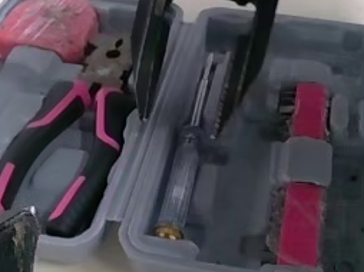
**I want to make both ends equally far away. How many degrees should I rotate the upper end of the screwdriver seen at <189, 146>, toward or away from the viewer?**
turn it toward the viewer by 43 degrees

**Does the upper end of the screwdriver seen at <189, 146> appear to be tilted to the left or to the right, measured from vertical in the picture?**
right

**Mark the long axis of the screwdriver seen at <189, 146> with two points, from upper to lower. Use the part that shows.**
<210, 52> and <167, 239>

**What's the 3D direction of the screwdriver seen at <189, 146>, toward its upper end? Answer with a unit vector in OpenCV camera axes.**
x=0.17, y=-0.71, z=0.68

